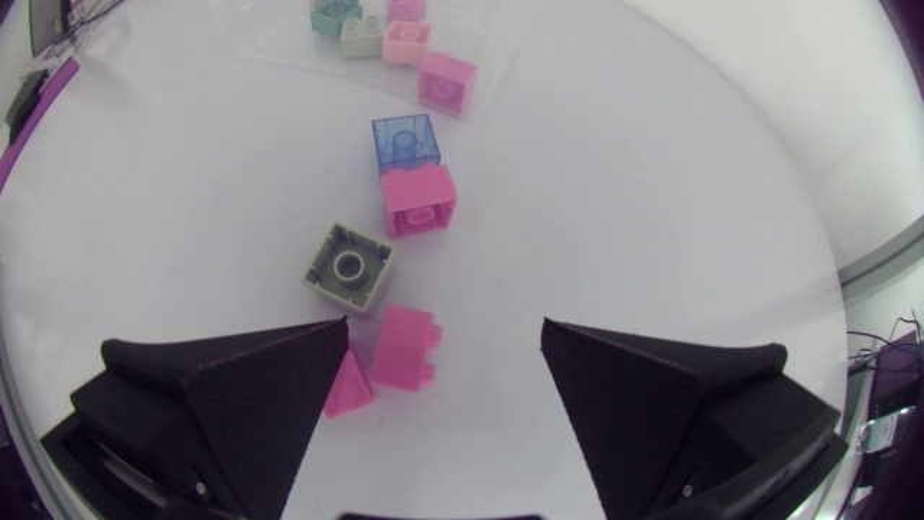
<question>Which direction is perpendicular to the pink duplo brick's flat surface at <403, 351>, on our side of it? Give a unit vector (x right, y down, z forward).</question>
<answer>(0.17, -0.32, -0.93)</answer>
